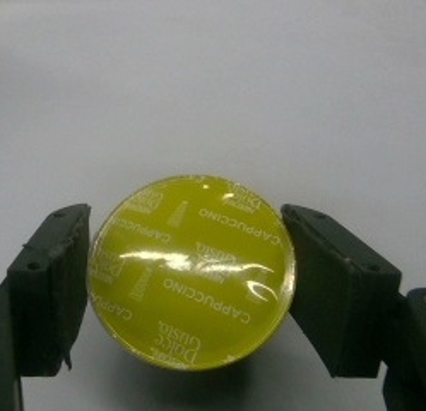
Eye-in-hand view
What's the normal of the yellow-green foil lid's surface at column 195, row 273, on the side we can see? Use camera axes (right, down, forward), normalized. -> x=0.01, y=-0.39, z=-0.92
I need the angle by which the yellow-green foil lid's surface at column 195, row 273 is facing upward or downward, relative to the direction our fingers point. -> 41 degrees up
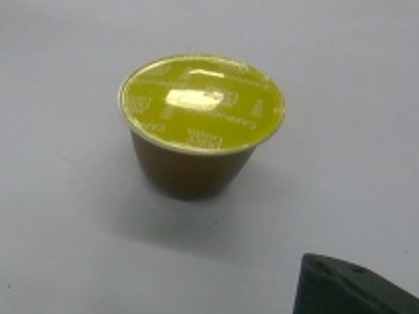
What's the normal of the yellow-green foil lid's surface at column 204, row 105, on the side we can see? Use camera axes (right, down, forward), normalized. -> x=0.16, y=-0.71, z=-0.68
